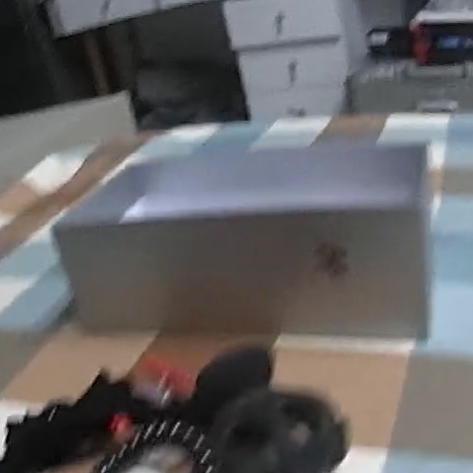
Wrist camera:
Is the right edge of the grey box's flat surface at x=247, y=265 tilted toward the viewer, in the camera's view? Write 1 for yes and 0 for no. 1
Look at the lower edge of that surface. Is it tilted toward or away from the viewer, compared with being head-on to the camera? Away
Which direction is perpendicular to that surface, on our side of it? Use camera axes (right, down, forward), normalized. [-0.31, 0.42, -0.85]
